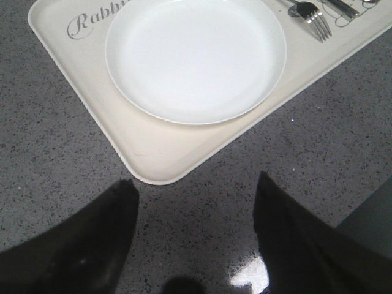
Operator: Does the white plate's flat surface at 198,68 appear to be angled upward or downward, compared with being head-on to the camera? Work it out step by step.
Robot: Normal (right, down, forward): (0.00, -0.36, -0.93)
Result: Upward
